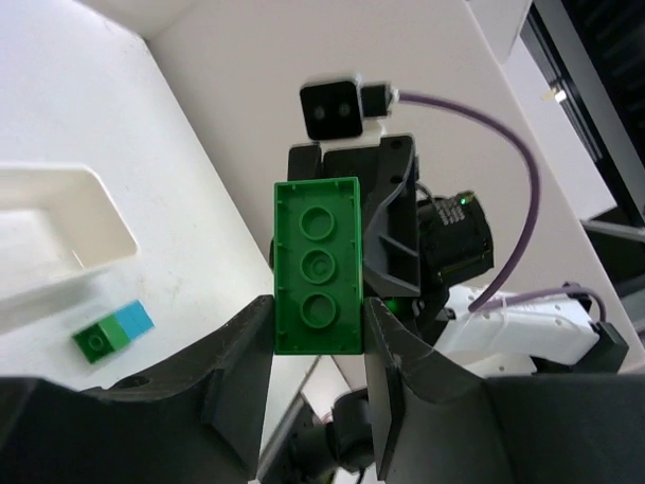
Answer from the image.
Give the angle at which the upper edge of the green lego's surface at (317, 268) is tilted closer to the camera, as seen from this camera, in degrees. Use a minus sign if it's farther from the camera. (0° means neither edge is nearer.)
-7

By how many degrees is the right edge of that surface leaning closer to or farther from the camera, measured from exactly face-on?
Closer by 10°

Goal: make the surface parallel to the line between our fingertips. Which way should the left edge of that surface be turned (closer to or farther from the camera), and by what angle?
Turn it closer to the camera by 6°

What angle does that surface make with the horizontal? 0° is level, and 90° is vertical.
79°

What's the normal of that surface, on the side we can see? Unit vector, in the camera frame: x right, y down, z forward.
[-0.16, -0.18, -0.97]

